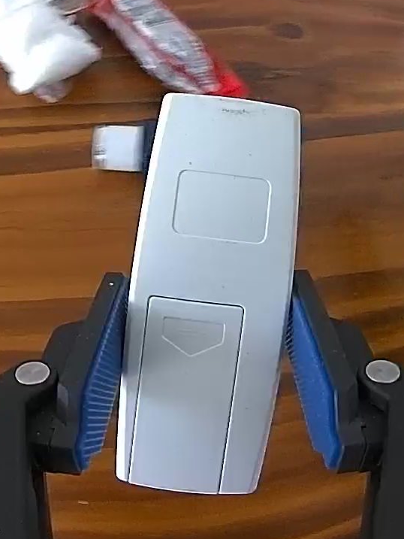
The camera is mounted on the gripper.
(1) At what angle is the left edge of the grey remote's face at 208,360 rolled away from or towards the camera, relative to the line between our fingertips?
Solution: 1 deg away
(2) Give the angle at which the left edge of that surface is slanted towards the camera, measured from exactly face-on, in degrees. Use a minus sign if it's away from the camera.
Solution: 1
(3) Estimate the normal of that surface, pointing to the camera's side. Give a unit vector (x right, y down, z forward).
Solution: [0.00, 0.03, -1.00]
